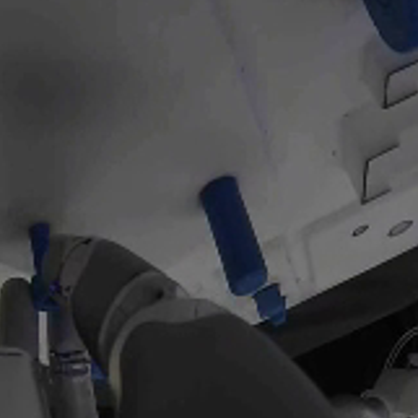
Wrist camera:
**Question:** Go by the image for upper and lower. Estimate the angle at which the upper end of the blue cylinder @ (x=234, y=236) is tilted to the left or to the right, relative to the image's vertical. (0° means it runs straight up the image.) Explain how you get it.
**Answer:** Ends: upper (x=215, y=180); lower (x=253, y=293)
Result: 19° left

